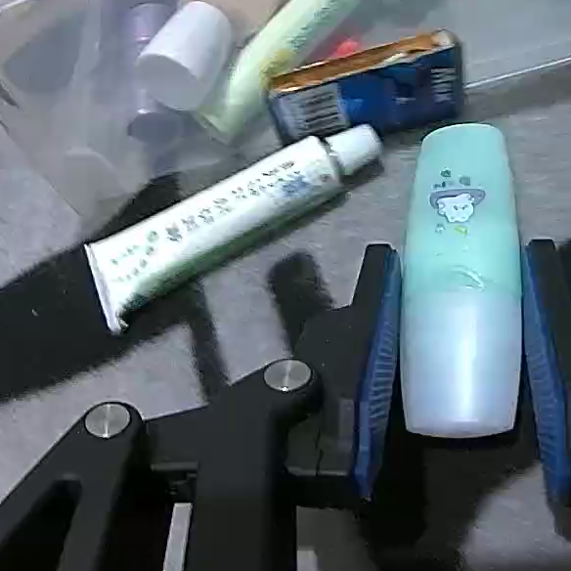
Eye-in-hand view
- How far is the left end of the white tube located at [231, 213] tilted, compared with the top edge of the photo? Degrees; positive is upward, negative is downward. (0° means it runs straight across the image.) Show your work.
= Ends: left [89, 293]; right [375, 133]
Result: -29
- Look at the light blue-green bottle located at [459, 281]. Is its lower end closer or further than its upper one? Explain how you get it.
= Ends: lower [458, 437]; upper [460, 124]
Axis, upper to lower (right, down, forward): (-0.16, 0.91, -0.39)
Result: Closer
